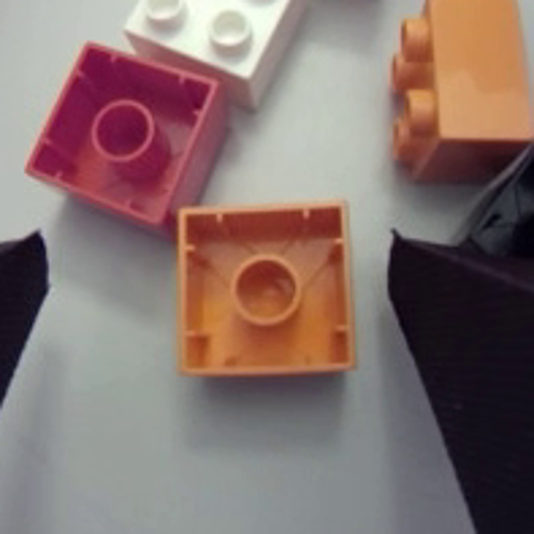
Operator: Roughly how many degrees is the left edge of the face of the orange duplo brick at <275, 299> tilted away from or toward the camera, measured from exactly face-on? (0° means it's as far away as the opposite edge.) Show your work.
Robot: Normal (right, down, forward): [-0.06, -0.17, -0.98]
Result: away by 2 degrees
